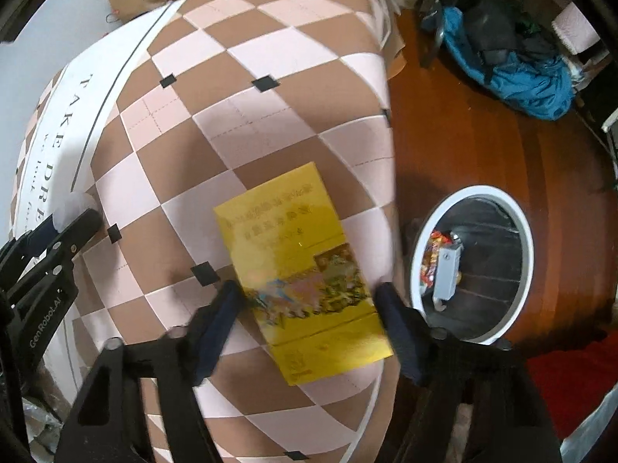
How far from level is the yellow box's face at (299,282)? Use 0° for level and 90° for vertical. 4°
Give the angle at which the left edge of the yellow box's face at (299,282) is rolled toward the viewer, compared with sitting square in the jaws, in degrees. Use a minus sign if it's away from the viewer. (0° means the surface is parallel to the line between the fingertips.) -6
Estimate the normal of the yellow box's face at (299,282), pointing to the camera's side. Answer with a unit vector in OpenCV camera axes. (-0.09, 0.02, -1.00)
